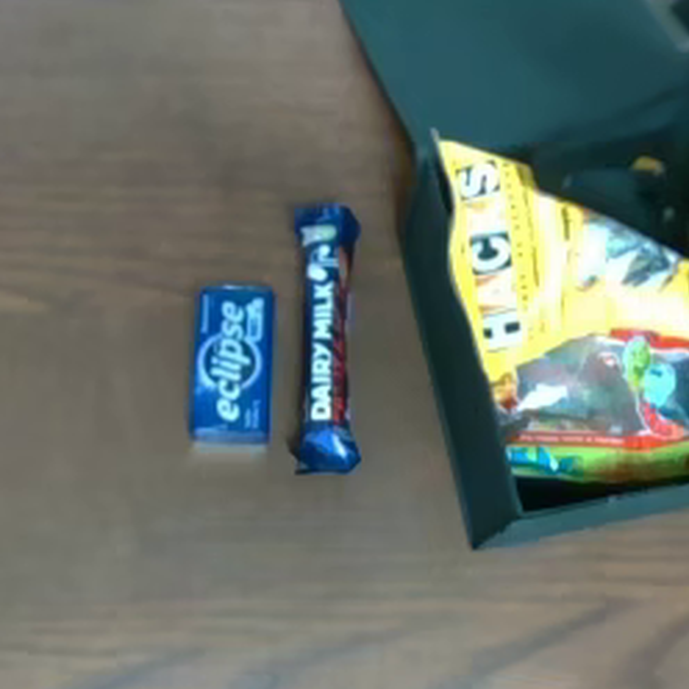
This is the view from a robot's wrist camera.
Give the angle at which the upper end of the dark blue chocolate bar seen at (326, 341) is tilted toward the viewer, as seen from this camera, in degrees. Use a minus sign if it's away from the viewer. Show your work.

Ends: upper (327, 203); lower (324, 473)
Axis, lower to upper (right, down, forward): [0.01, -0.92, 0.38]
Result: -23

